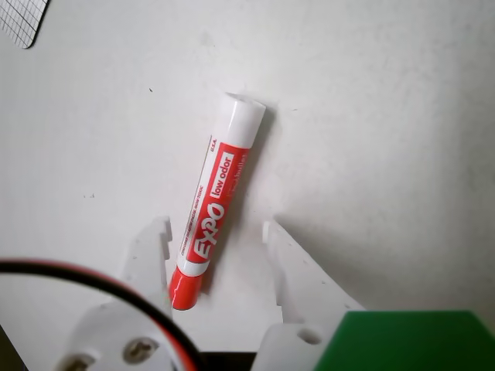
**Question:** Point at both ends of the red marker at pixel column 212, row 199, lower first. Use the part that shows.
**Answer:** column 175, row 308 and column 245, row 97

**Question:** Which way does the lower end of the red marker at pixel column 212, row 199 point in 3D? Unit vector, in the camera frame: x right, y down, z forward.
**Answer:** [-0.33, 0.86, 0.40]

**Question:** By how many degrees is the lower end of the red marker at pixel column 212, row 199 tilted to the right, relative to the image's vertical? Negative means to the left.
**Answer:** -18

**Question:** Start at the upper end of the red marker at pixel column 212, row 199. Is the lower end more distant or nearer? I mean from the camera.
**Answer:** More distant

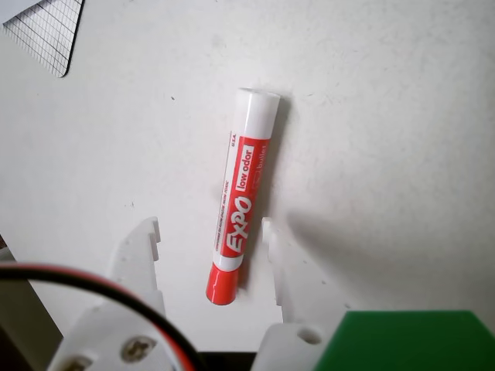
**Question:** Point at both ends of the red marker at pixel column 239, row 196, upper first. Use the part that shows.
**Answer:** column 260, row 90 and column 218, row 304

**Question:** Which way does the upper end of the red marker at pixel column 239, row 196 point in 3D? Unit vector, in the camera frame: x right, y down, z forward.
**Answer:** [0.18, -0.89, -0.42]

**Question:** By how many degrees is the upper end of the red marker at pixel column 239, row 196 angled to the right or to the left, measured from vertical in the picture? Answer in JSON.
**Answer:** {"direction": "right", "degrees": 11}

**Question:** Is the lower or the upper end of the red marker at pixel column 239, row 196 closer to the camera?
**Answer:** The upper end

